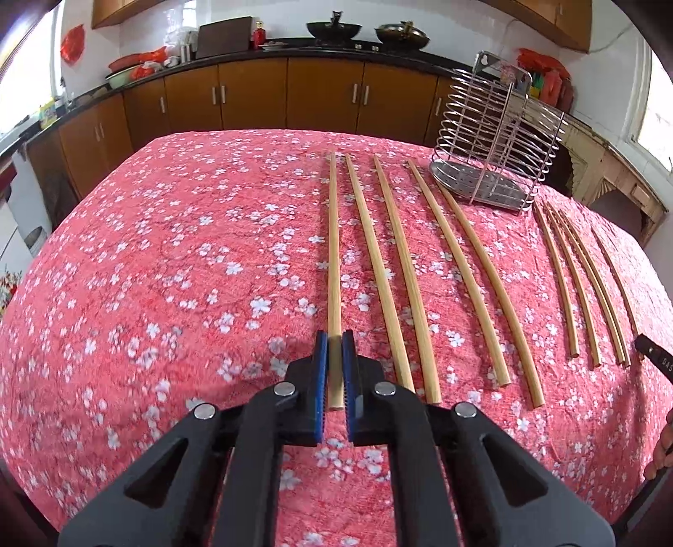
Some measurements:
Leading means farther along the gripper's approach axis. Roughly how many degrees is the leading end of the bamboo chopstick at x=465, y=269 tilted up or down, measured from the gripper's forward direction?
33° up
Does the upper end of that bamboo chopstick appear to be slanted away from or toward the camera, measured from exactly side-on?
Away
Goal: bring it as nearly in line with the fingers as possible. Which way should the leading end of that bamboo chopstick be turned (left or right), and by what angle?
Turn it 1° right
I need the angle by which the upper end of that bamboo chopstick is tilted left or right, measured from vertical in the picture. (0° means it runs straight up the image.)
23° left
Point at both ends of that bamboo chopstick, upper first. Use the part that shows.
x=408, y=160 and x=505, y=385
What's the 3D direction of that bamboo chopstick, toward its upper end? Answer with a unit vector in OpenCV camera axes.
(-0.02, -0.75, 0.66)
